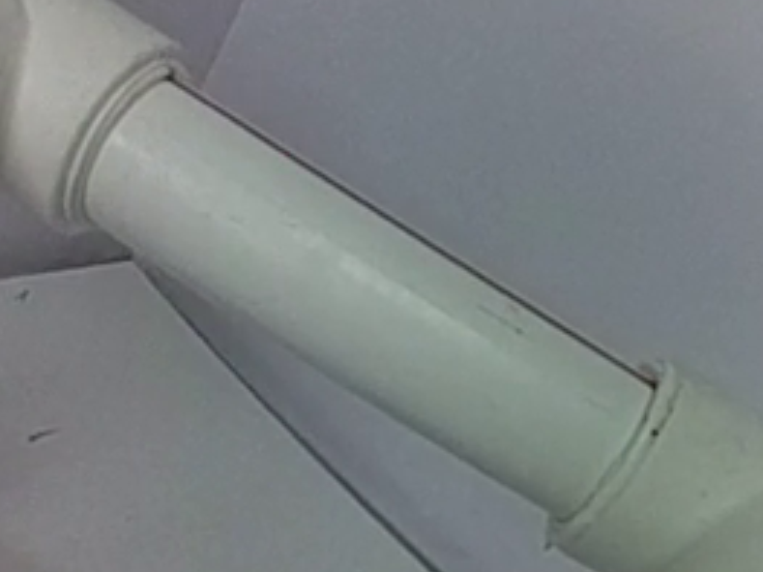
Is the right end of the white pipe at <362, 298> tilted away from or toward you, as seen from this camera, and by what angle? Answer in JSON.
{"direction": "toward", "degrees": 6}
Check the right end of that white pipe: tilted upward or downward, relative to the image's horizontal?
down
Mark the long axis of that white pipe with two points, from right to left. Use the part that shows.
<617, 460> and <110, 130>
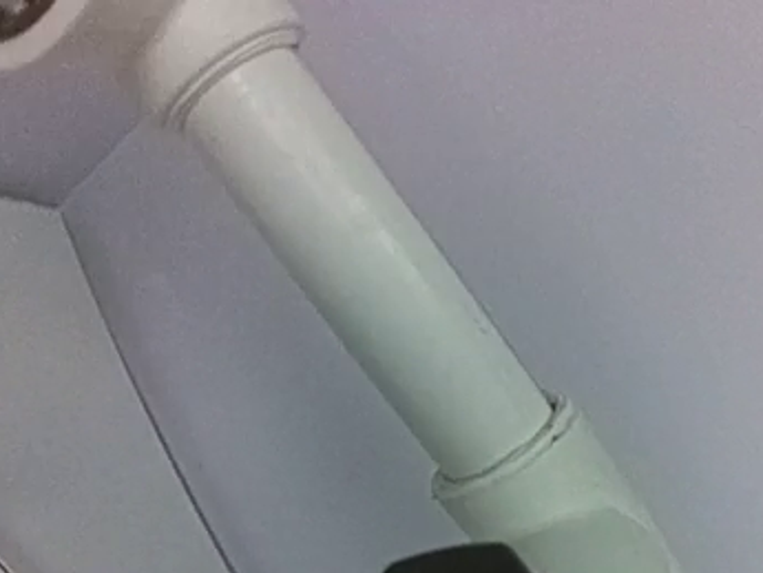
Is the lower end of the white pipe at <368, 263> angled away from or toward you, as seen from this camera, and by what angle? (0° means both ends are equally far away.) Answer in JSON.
{"direction": "away", "degrees": 3}
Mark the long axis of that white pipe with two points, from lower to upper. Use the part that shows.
<503, 458> and <233, 69>
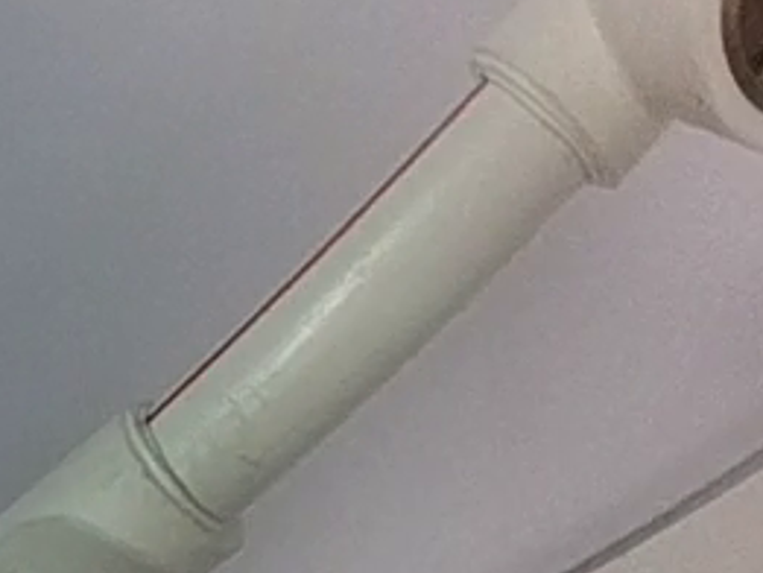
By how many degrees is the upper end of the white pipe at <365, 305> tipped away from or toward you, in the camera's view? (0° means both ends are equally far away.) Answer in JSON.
{"direction": "away", "degrees": 2}
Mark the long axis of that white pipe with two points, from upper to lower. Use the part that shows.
<538, 116> and <183, 484>
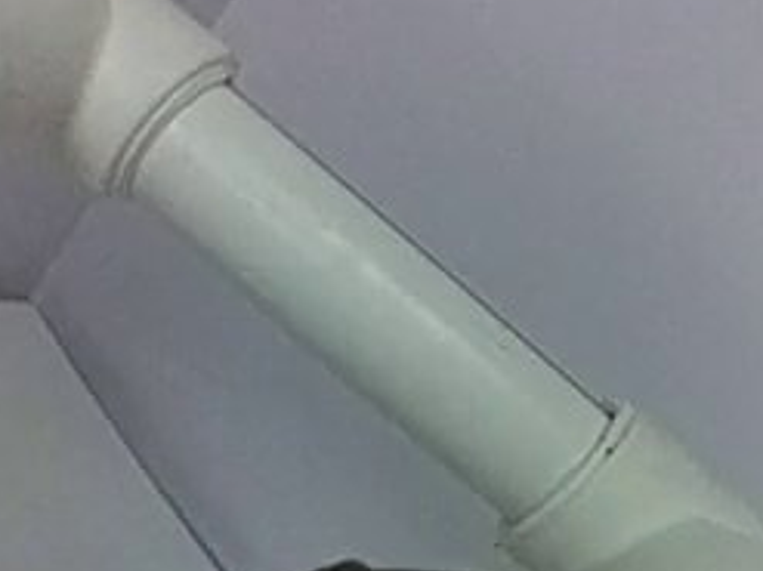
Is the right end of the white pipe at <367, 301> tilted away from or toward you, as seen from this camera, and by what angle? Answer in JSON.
{"direction": "toward", "degrees": 2}
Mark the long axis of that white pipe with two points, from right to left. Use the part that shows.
<569, 475> and <163, 128>
